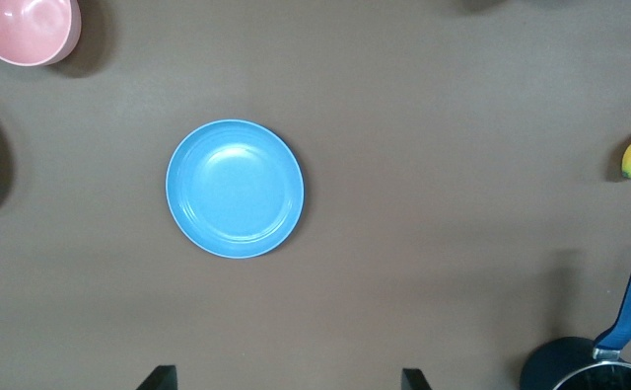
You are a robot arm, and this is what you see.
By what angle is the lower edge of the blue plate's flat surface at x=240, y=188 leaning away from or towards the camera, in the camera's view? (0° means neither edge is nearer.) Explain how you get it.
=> Normal (right, down, forward): x=-0.03, y=0.12, z=-0.99
Result: Away from the camera by 6 degrees
